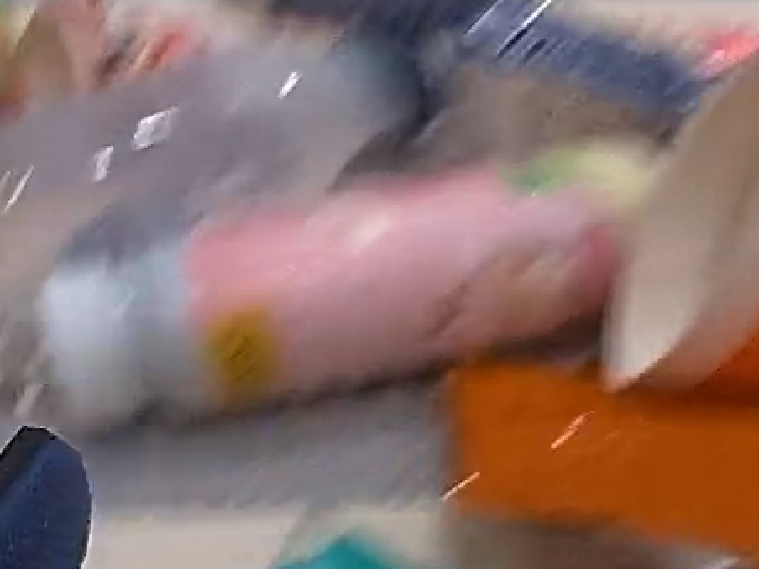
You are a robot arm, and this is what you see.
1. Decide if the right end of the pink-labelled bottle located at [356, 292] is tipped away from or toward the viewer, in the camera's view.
away
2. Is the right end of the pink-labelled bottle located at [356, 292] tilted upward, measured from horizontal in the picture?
yes
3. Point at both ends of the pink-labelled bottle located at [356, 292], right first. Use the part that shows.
[668, 214] and [43, 362]
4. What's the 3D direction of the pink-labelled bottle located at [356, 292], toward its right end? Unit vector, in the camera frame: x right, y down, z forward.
(0.96, -0.23, 0.18)
